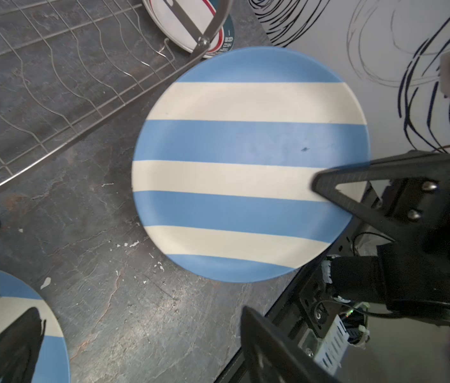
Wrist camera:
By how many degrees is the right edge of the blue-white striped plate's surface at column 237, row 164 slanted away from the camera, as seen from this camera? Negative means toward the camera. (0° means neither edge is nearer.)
15
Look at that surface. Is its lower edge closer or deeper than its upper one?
deeper
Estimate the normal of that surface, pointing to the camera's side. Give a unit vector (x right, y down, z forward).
[0.21, 0.29, -0.93]
